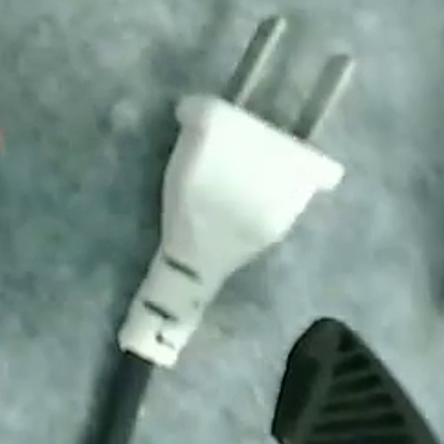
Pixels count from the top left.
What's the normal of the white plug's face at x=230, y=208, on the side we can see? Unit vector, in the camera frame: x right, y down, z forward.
(0.35, 0.12, -0.93)
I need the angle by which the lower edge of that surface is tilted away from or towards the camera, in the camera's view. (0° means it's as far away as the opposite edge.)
7° away
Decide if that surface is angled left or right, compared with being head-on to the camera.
Right
